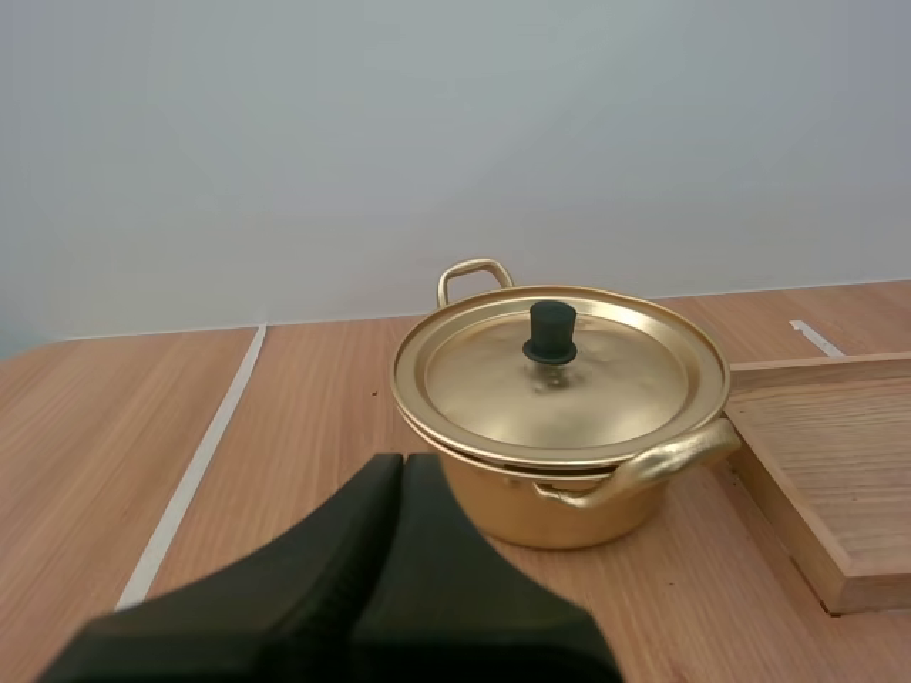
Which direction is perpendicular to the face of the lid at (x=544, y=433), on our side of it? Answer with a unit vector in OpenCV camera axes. (-0.09, -0.87, -0.48)
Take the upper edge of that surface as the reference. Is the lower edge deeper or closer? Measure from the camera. closer
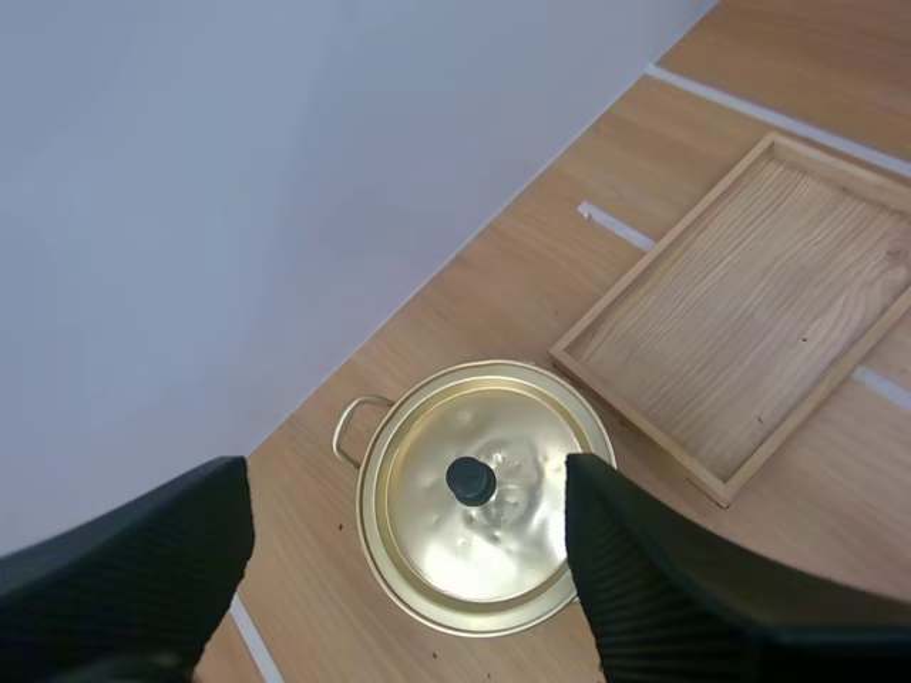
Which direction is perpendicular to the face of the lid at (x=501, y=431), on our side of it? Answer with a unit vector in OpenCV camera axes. (-0.37, -0.43, -0.83)
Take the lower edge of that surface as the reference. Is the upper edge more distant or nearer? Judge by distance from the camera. more distant
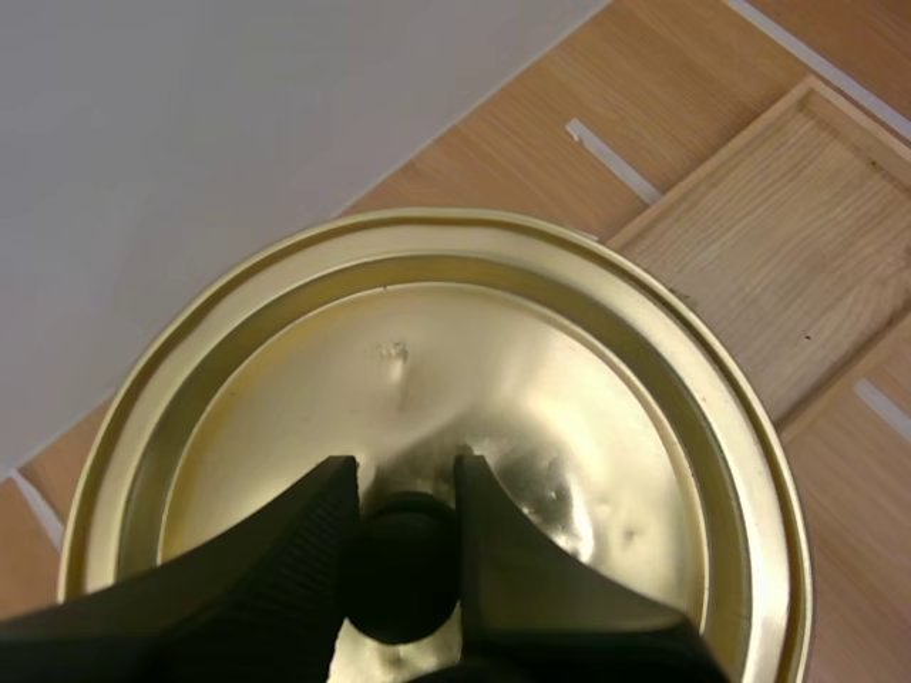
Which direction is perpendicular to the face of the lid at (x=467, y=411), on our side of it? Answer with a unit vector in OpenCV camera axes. (-0.06, -0.15, -0.99)
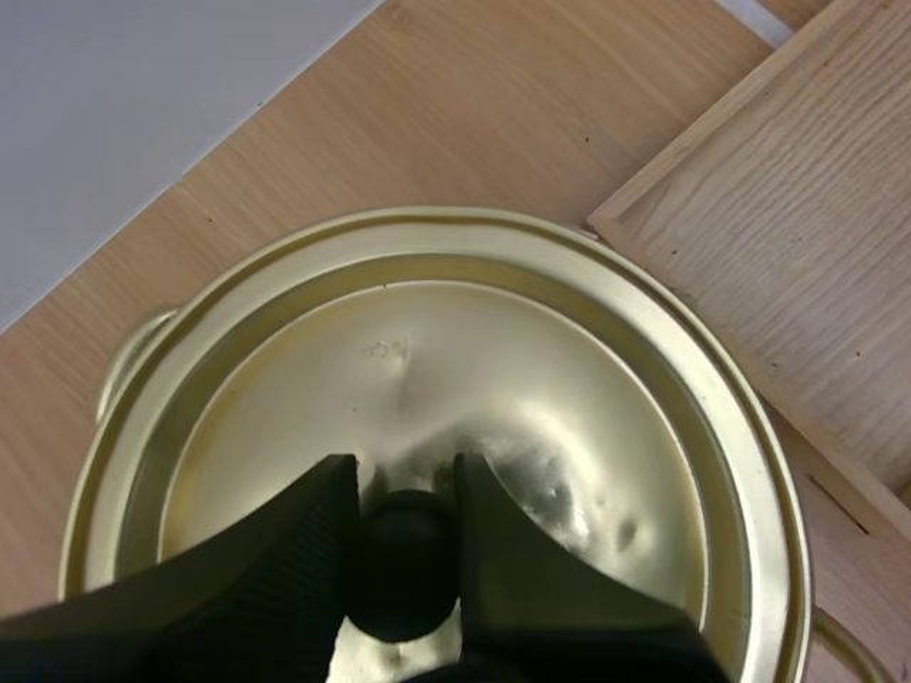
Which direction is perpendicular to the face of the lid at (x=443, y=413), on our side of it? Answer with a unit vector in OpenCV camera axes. (0.02, -0.06, -1.00)
